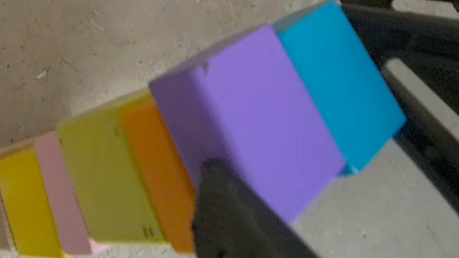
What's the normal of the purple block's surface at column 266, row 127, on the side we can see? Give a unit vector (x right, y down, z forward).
x=0.73, y=-0.18, z=-0.66
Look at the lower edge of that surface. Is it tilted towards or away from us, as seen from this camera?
towards
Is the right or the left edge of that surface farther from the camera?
right
